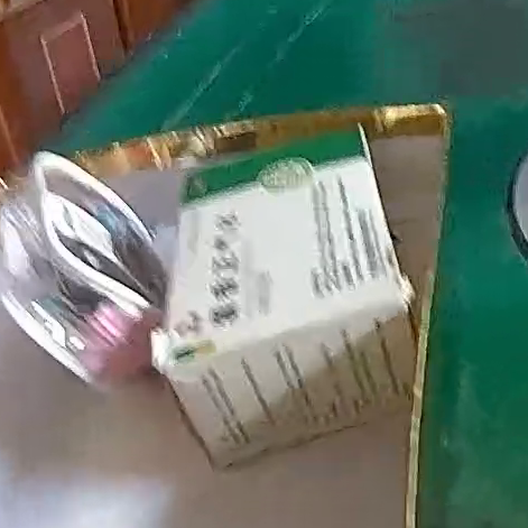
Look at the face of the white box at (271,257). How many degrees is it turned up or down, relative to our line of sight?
Up by 54°.

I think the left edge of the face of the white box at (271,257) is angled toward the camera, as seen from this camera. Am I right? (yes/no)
No.

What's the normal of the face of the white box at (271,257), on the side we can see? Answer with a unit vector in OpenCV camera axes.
(-0.28, -0.77, -0.58)

